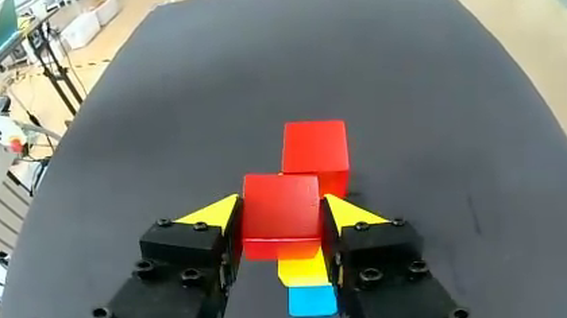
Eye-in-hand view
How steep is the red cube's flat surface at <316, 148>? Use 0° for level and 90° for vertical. 1 deg
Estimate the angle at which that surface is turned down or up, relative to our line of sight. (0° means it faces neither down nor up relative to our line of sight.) Up by 35 deg
